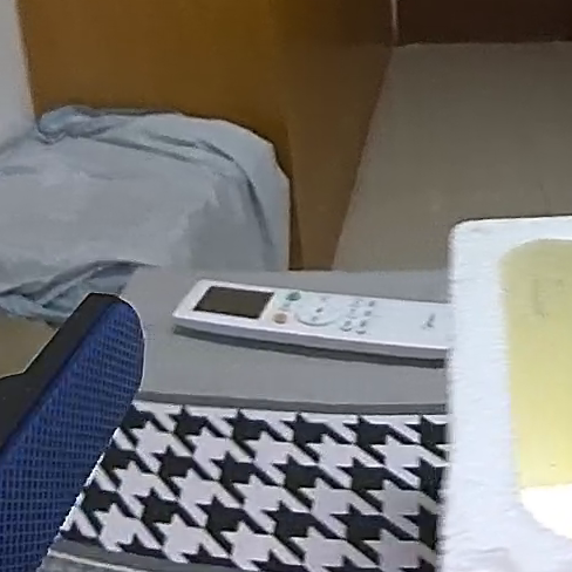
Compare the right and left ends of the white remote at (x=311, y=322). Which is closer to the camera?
Right.
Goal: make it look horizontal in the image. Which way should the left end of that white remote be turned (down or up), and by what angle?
Turn it down by 7 deg.
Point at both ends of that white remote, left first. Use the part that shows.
(x=174, y=301) and (x=449, y=336)
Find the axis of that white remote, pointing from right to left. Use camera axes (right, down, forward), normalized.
[-0.94, -0.11, 0.32]
